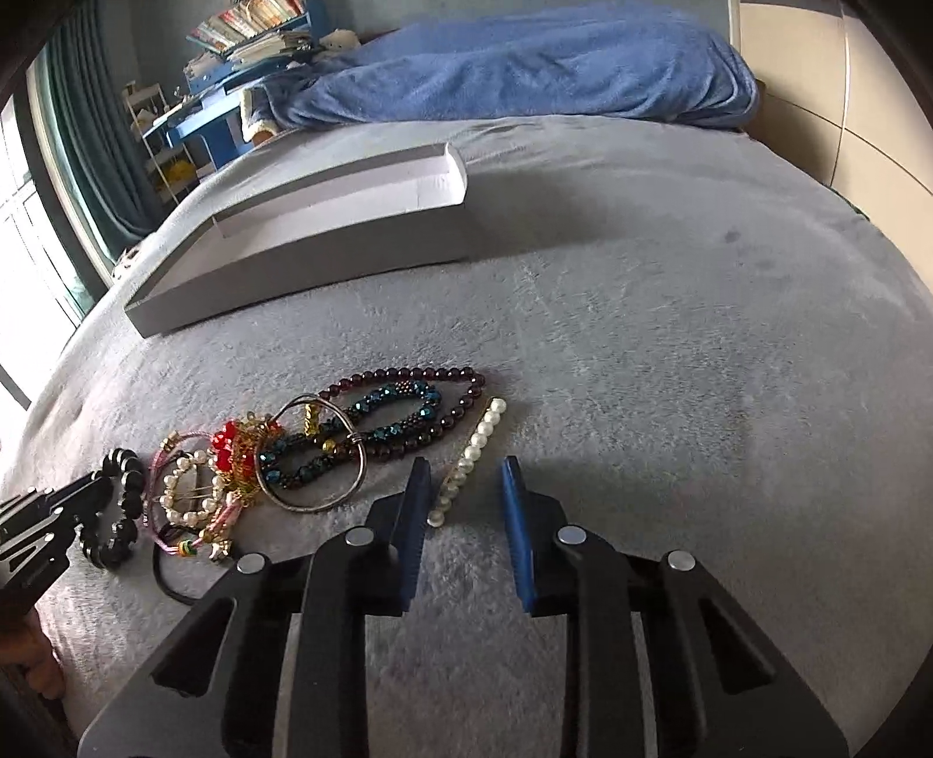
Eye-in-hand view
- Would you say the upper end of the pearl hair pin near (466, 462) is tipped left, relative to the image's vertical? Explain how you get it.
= Ends: upper (501, 398); lower (429, 525)
Result: nope
